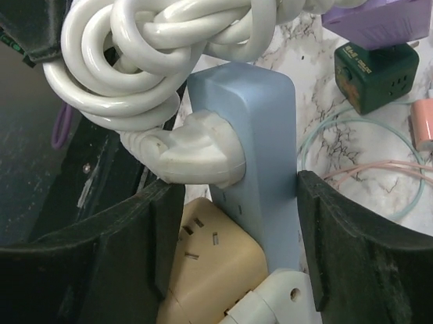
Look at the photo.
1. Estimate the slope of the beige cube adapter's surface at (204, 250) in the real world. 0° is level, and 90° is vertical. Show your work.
Normal (right, down, forward): [-0.09, -0.78, -0.61]
Up: [-0.37, -0.37, -0.85]
Result: 32°
